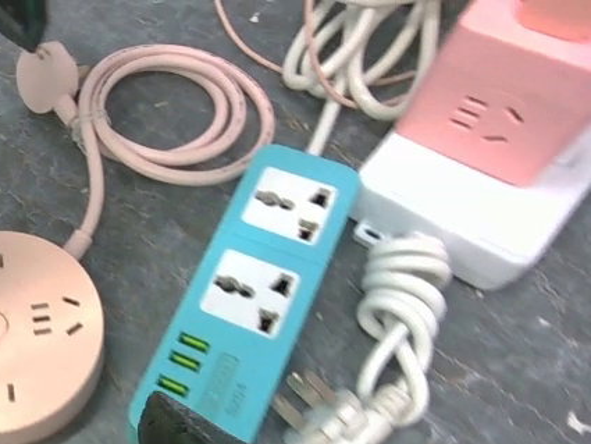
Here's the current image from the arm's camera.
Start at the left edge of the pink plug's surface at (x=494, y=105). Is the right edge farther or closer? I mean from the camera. closer
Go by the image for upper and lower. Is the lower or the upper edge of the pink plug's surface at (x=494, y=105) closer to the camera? upper
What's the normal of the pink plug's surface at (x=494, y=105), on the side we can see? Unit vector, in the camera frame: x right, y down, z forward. [-0.44, 0.66, -0.61]
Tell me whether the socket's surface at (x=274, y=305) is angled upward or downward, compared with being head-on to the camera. up
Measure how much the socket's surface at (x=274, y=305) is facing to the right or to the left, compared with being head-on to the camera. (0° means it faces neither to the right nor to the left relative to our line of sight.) right by 15°
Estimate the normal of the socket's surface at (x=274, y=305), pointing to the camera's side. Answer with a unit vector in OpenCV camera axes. [0.24, -0.54, -0.81]
